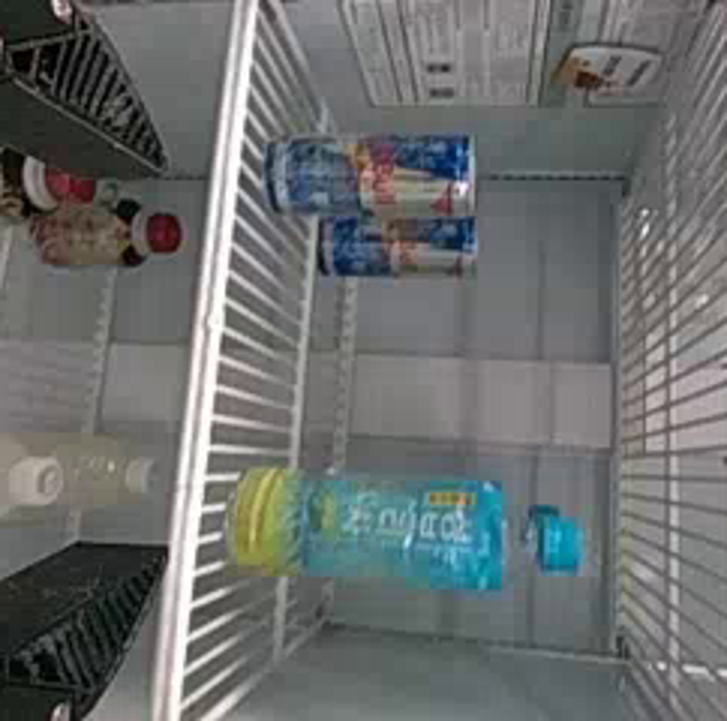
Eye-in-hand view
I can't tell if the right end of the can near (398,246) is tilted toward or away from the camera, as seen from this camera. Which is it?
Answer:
toward the camera
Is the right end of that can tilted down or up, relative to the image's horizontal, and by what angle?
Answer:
down by 1 degree
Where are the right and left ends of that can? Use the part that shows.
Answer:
(476,248) and (319,245)
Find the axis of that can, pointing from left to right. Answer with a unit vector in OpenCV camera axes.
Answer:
[0.98, 0.05, -0.20]
